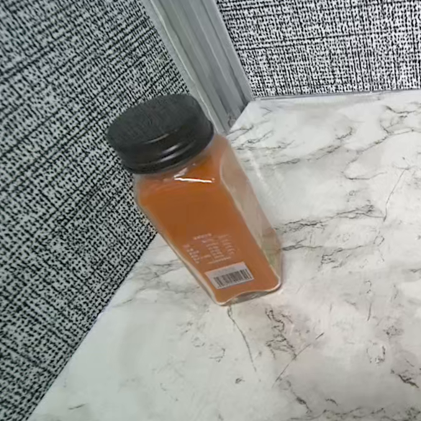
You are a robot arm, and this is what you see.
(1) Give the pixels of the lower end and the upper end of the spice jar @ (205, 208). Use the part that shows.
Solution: (262, 298) and (138, 104)
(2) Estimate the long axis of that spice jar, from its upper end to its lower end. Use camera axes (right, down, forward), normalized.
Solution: [0.45, 0.76, 0.46]
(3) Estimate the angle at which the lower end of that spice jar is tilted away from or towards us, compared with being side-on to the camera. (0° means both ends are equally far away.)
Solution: Away from us by 29°
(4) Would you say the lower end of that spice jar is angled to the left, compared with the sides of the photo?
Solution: No
